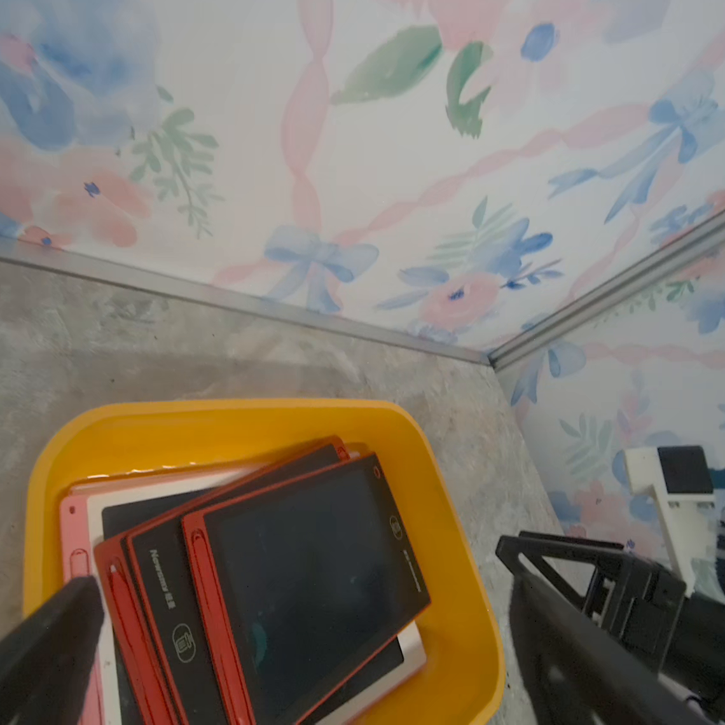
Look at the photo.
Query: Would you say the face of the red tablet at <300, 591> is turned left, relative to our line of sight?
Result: No
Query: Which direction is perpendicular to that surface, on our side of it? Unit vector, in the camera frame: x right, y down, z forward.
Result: (0.67, -0.44, -0.60)
